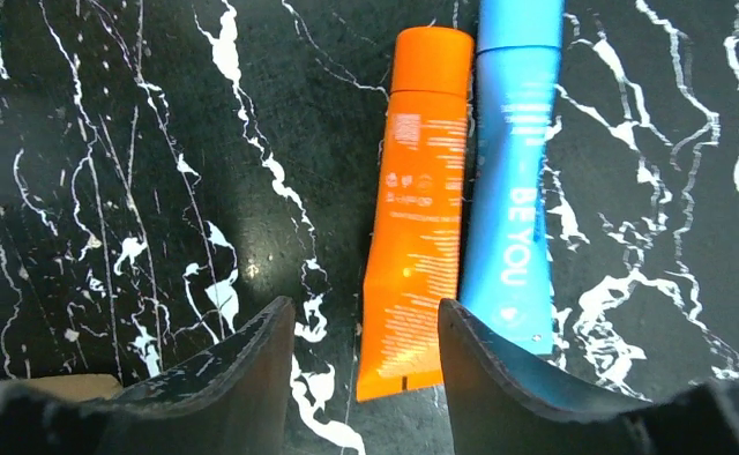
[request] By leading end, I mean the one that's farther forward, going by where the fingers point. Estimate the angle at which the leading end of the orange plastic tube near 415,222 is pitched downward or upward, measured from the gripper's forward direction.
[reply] 55° upward
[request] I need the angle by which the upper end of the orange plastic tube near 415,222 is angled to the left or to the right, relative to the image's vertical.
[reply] 7° to the right
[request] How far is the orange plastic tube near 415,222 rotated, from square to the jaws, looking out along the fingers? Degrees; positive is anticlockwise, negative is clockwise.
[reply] -7
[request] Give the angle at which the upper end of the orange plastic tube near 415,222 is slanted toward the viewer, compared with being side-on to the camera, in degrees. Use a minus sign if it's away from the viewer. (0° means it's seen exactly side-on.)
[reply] 12
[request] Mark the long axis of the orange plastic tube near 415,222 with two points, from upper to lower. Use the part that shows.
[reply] 438,27 and 394,406
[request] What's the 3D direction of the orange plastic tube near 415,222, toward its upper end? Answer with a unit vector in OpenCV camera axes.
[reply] [0.09, -0.98, -0.19]
